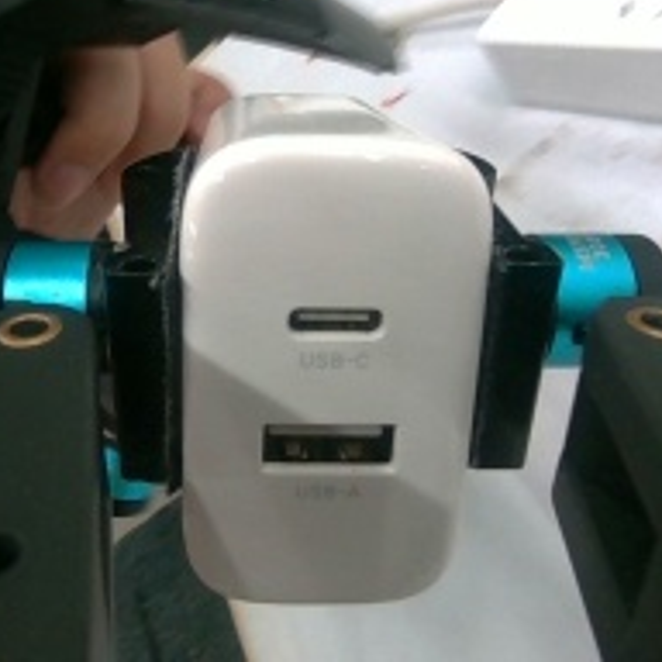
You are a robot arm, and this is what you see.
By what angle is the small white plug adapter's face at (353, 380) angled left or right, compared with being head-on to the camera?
7 deg right

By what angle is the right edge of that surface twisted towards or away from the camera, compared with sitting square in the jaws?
1 deg towards

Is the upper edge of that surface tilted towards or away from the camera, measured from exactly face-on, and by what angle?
25 deg towards

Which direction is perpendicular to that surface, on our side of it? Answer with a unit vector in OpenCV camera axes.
x=0.09, y=0.35, z=-0.93

